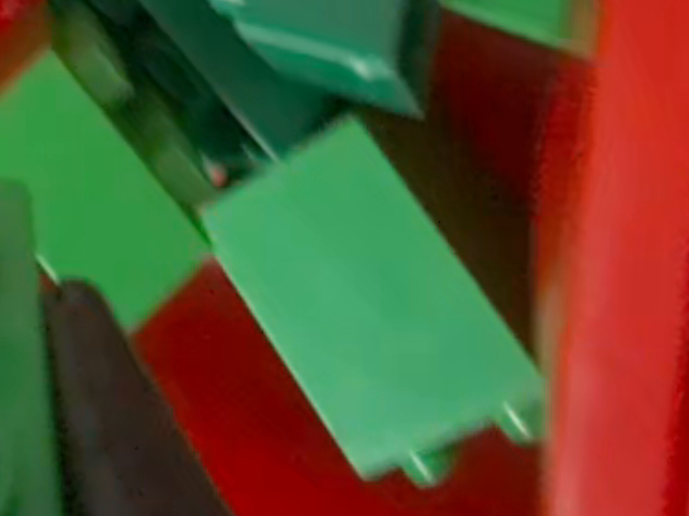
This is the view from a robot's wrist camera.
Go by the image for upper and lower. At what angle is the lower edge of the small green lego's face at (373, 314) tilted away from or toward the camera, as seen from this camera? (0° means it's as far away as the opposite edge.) Away by 27 degrees.
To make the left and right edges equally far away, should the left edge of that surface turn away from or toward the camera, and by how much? Turn it toward the camera by 15 degrees.
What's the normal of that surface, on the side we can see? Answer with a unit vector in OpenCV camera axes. [-0.24, 0.41, -0.88]
